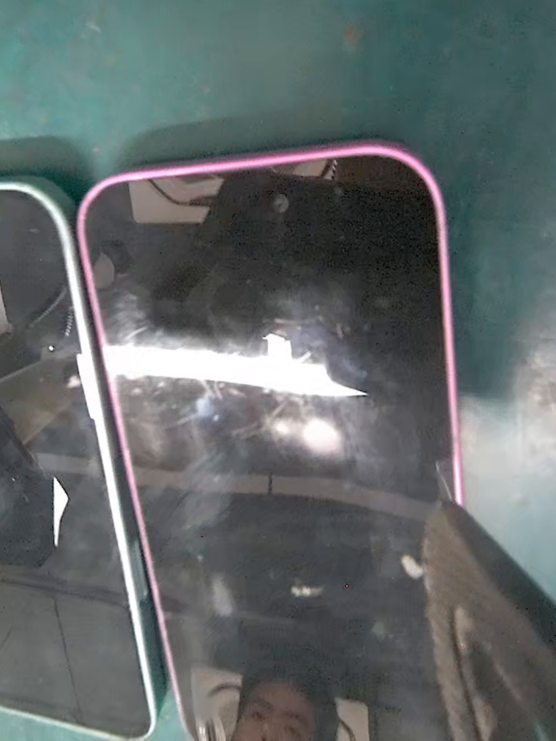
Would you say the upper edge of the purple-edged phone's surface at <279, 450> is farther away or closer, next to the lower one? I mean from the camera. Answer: closer
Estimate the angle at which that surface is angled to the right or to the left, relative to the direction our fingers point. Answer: to the left by 17°
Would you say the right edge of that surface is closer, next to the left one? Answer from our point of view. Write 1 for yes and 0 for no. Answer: 1
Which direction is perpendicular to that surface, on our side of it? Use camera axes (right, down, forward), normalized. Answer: [-0.17, 0.49, -0.85]
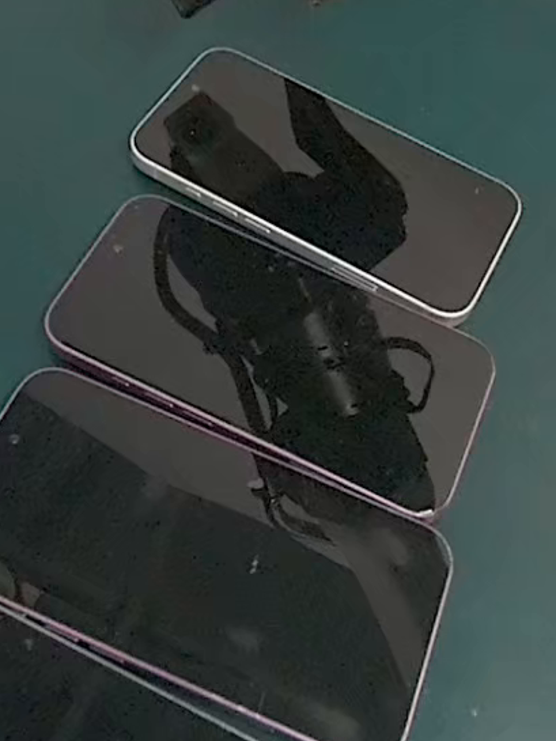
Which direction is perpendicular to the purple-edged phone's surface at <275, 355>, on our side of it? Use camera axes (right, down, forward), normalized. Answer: [0.09, -0.55, -0.83]
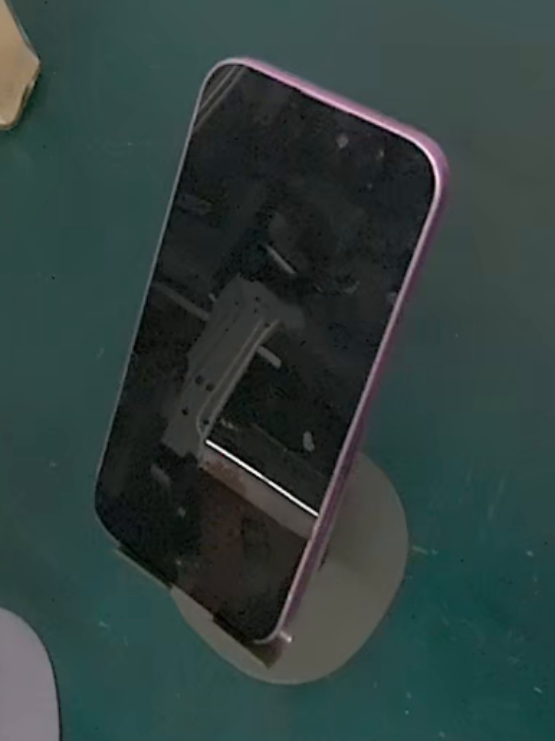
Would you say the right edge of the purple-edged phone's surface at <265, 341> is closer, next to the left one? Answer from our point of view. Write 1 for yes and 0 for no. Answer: 1
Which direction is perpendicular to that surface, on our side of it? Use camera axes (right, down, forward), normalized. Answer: [-0.47, 0.27, -0.84]
